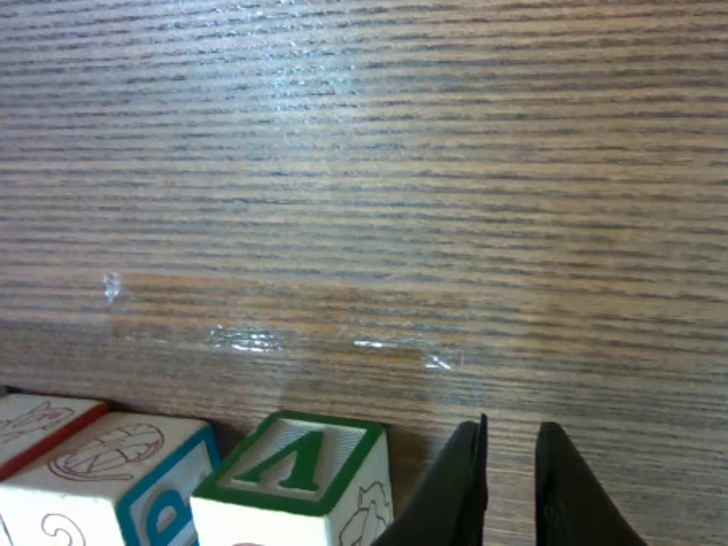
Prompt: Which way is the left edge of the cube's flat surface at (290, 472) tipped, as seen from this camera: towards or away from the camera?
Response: away from the camera

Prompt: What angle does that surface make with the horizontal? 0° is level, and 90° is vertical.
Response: 88 degrees

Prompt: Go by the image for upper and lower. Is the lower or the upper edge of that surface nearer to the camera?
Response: the lower edge

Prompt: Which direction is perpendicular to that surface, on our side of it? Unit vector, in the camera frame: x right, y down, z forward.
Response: (-0.11, -0.93, -0.35)

